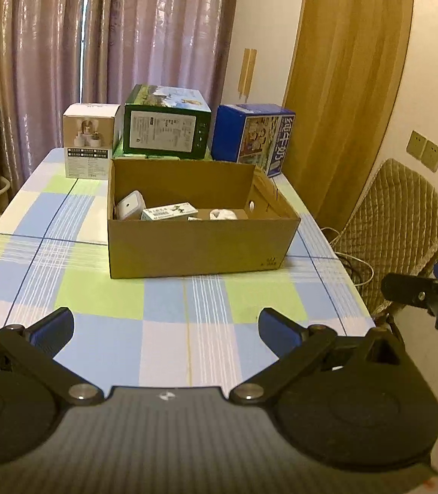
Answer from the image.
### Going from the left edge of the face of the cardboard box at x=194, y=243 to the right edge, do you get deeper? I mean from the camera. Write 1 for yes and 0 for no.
1

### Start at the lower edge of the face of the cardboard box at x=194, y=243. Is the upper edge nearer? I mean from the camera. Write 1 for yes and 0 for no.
1

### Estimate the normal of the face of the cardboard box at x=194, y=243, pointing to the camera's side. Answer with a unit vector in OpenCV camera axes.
[0.28, 0.68, -0.68]

